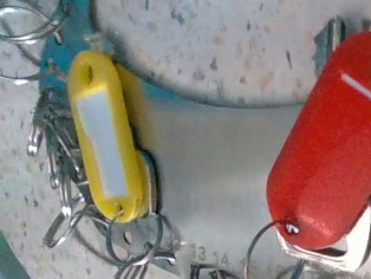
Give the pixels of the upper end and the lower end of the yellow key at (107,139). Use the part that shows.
(86,50) and (126,223)
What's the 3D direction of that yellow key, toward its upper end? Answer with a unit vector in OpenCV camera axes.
[-0.17, -0.98, 0.00]
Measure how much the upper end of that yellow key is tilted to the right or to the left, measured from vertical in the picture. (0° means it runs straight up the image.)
13° left
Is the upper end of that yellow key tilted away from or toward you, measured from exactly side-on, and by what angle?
1° away
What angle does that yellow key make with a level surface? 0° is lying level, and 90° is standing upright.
2°
